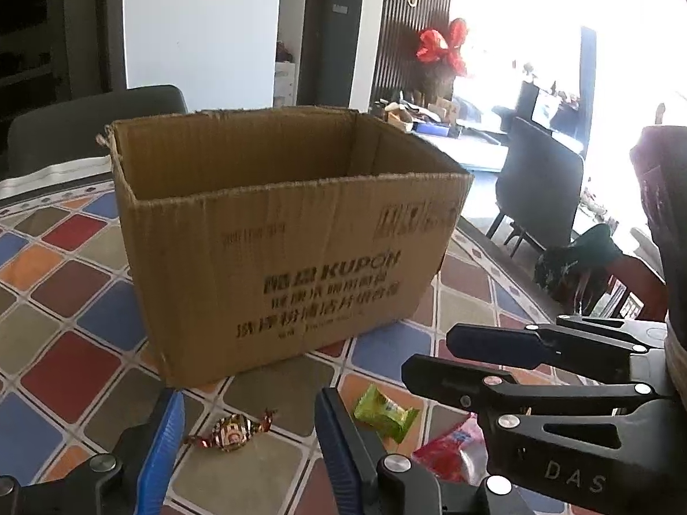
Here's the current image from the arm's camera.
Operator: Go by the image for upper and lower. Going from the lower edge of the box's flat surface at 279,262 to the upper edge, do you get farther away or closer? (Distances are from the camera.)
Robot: Closer.
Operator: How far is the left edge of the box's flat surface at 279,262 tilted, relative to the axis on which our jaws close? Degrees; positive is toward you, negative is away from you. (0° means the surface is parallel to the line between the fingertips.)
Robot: 21
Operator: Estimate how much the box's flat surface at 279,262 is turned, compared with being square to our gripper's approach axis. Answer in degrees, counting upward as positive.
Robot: -31
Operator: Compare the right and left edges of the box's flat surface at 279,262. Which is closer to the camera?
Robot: The left edge.
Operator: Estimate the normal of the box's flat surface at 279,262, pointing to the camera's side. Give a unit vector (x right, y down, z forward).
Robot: x=0.53, y=0.59, z=-0.61
